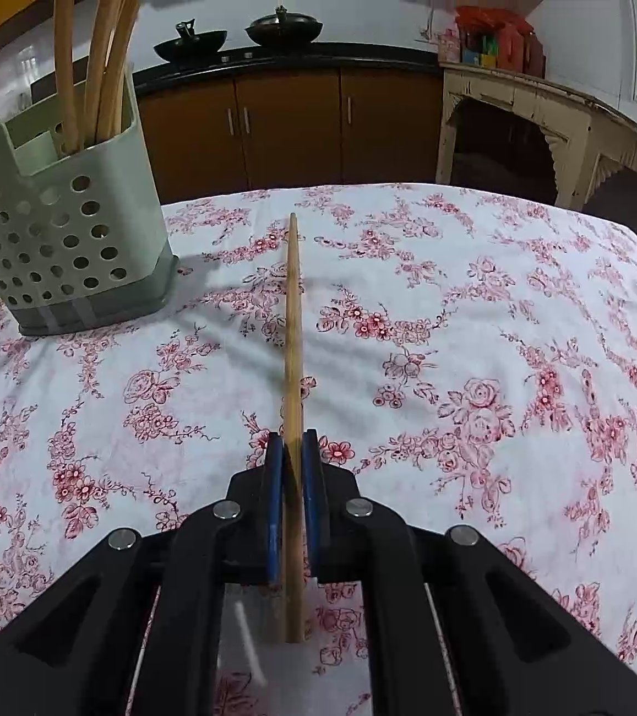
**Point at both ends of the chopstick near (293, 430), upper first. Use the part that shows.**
(292, 213) and (293, 643)

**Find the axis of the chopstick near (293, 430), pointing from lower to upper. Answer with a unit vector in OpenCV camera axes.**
[-0.05, -0.77, 0.63]

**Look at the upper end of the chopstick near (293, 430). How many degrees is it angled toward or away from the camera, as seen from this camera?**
Away by 43 deg.

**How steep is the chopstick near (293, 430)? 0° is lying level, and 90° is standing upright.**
1 deg.

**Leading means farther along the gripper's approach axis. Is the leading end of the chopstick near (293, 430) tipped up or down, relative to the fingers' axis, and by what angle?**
Up by 36 deg.

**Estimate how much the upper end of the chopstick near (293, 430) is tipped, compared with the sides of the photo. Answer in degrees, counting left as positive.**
0

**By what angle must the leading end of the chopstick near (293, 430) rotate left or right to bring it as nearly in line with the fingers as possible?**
0 deg.

